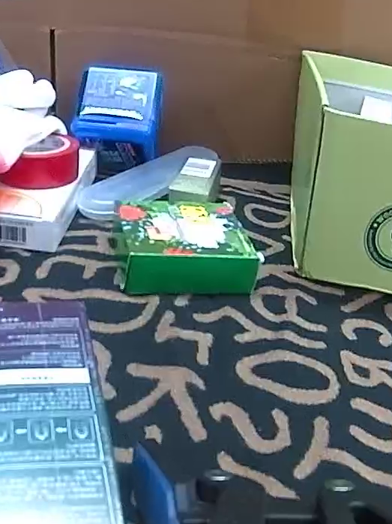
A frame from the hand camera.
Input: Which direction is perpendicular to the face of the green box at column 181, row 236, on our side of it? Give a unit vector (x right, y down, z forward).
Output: [0.14, -0.86, -0.50]
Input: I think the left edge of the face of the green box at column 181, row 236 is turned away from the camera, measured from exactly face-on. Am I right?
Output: No.
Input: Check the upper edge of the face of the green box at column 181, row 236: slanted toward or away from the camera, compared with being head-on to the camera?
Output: Away.
